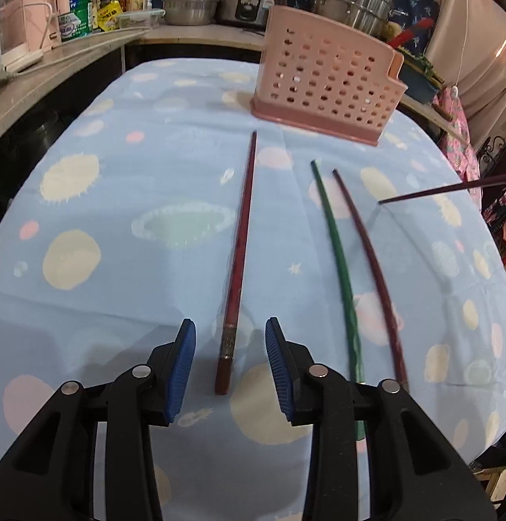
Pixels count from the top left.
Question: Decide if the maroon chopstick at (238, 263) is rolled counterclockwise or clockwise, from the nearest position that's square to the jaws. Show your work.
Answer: Ends: upper (255, 131); lower (220, 395)
Axis, lower to upper (right, down, forward): (0.09, -0.86, 0.50)
Fingers: (-0.10, -0.27, 0.96)
Result: CW

